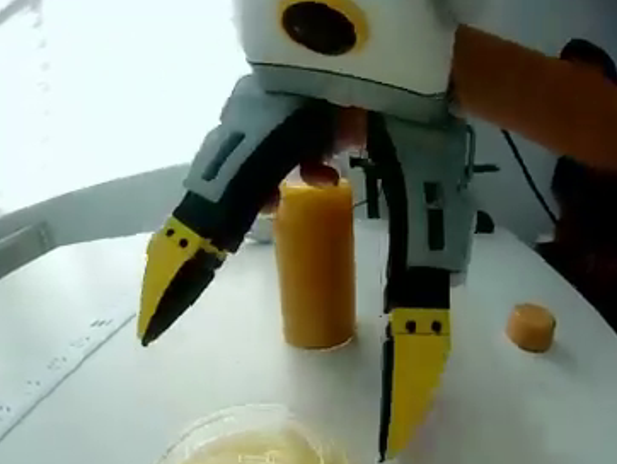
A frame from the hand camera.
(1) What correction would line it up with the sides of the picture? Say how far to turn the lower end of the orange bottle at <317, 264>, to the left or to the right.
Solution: 0 degrees
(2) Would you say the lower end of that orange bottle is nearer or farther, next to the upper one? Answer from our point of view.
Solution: farther
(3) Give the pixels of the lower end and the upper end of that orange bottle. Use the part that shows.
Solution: <315, 348> and <315, 181>
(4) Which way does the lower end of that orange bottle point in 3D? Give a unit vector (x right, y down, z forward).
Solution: x=0.01, y=0.98, z=0.20
